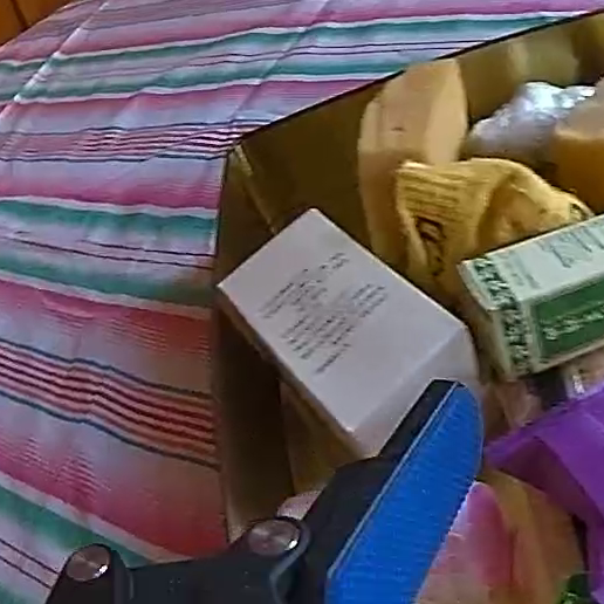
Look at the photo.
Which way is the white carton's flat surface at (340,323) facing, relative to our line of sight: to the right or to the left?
left
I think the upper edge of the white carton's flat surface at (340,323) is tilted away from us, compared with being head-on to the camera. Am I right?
yes
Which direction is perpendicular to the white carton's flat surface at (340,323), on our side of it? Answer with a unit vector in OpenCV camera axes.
[-0.42, -0.63, -0.65]
